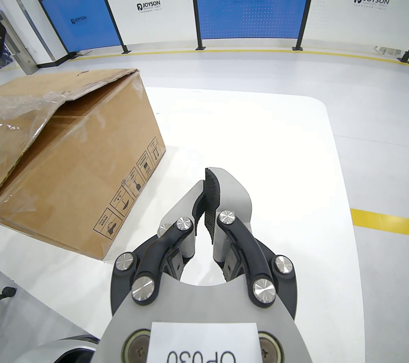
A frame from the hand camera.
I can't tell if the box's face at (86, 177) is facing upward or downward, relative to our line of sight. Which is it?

Down.

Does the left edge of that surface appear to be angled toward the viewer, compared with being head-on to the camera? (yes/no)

Yes.

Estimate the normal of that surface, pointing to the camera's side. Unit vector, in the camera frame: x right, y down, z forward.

[0.95, 0.19, -0.23]

